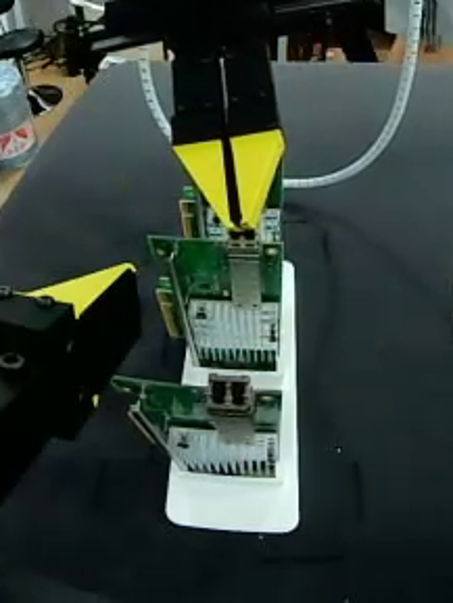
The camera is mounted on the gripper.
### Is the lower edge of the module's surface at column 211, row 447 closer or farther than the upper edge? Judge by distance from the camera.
farther

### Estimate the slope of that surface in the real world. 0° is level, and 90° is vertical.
86 deg

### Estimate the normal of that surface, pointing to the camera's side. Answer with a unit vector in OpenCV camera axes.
x=-0.04, y=0.78, z=-0.63

